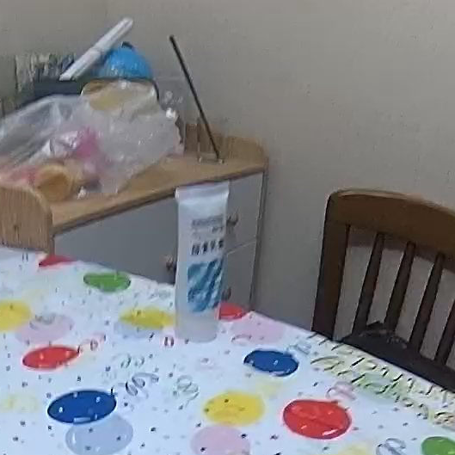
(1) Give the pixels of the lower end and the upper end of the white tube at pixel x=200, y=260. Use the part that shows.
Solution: x=195, y=341 and x=203, y=180
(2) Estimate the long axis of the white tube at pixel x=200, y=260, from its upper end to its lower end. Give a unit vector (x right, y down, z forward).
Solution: x=-0.08, y=0.98, z=0.19
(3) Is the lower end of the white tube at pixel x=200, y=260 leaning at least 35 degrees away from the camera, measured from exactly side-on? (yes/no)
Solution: No
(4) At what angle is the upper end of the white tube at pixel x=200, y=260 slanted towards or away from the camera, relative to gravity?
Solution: Away from the camera by 5 degrees
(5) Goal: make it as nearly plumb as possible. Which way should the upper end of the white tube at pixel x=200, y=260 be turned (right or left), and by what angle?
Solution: Turn it right by 1 degree
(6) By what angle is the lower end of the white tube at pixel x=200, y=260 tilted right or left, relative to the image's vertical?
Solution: Left by 3 degrees
